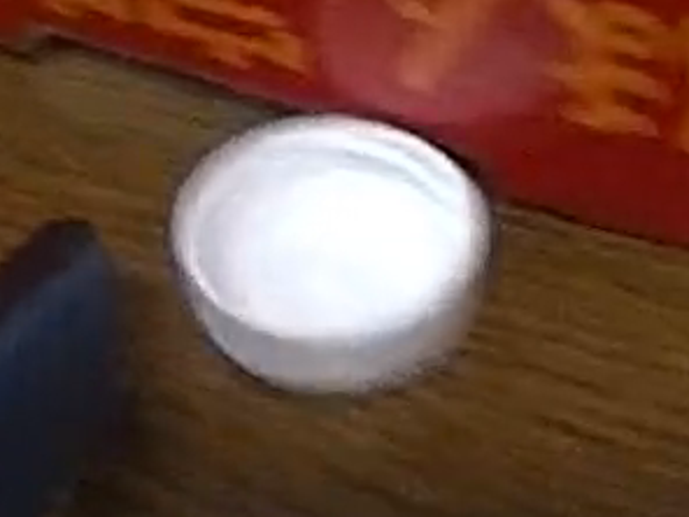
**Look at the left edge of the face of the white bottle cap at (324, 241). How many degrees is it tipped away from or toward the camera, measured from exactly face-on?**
Away from the camera by 7 deg.

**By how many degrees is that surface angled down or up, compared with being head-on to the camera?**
Up by 41 deg.

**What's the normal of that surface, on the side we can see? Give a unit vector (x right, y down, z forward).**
x=-0.08, y=-0.64, z=-0.76

